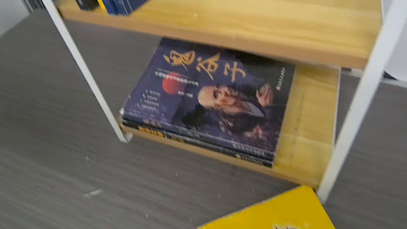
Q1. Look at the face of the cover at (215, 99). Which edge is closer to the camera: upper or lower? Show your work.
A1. Normal (right, down, forward): x=-0.11, y=-0.61, z=-0.79
Result: The lower edge.

